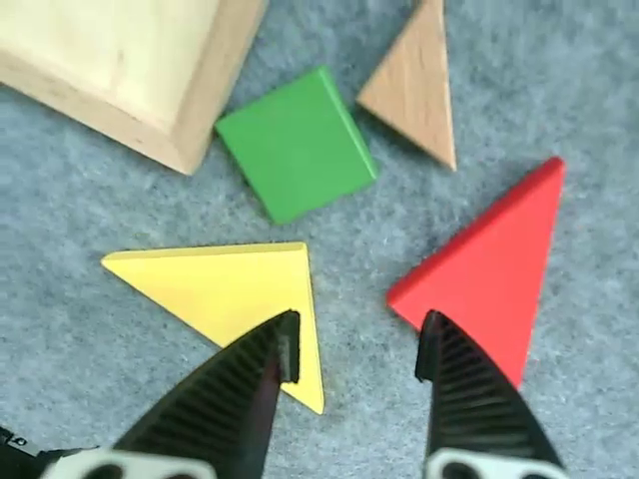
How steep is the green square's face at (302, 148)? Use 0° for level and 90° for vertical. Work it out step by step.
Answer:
Normal (right, down, forward): (-0.09, 0.44, -0.89)
Up: (-0.08, 0.45, -0.89)
Result: 1°
